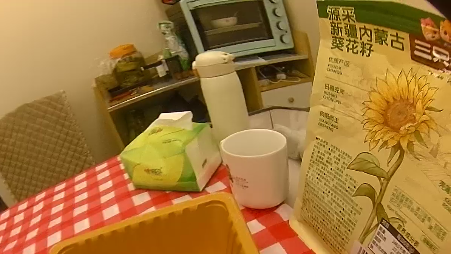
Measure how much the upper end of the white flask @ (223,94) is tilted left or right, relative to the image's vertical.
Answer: left by 16°
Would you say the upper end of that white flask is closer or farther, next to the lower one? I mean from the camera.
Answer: closer
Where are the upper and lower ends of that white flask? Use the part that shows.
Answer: (209,50) and (235,139)
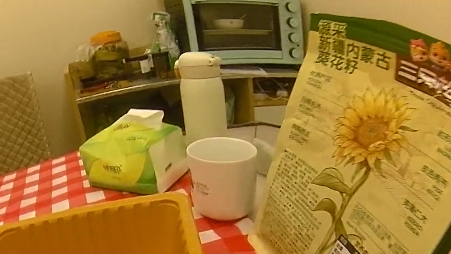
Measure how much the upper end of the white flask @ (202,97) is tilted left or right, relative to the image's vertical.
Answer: left by 6°
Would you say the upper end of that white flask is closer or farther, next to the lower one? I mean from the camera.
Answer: closer
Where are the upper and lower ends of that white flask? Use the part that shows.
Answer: (197,51) and (207,143)
